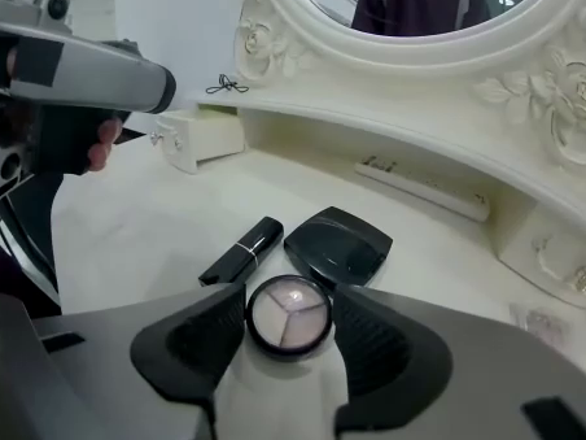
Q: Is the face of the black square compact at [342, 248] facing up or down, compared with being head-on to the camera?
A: Up
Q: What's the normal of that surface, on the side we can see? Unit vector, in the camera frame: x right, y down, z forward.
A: x=-0.01, y=-0.69, z=-0.72
